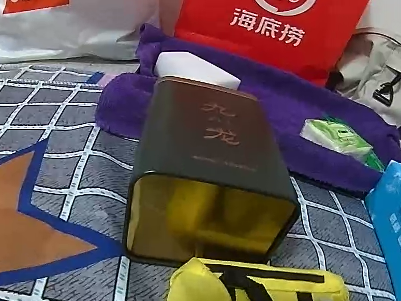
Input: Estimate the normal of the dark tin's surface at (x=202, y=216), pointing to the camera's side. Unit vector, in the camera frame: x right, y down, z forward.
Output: x=0.02, y=0.55, z=-0.84
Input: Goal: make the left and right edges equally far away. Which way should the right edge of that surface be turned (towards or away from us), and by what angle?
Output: turn it towards us by 3 deg
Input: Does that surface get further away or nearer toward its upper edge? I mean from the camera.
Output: nearer
